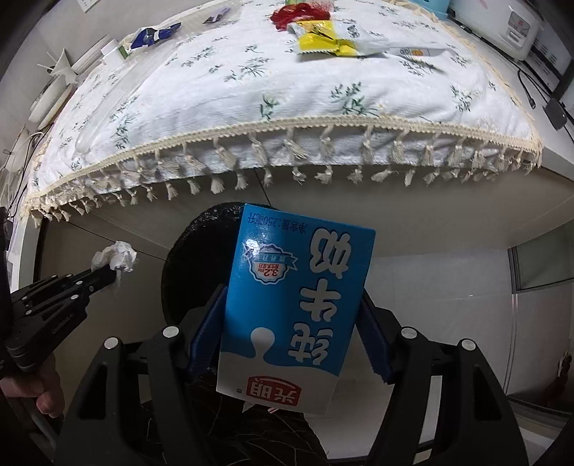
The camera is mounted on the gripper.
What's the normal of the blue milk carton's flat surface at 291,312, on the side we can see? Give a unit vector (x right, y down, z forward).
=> [-0.07, -0.07, -1.00]
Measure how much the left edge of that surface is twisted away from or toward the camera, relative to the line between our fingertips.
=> 3 degrees away.
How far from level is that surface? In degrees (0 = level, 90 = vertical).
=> 14 degrees.
